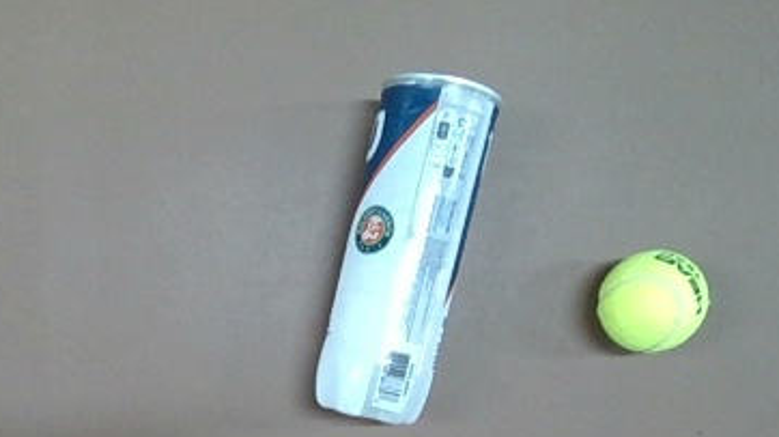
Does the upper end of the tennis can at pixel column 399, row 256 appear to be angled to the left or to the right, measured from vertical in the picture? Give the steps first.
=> Ends: upper column 443, row 74; lower column 360, row 420
Result: To the right.
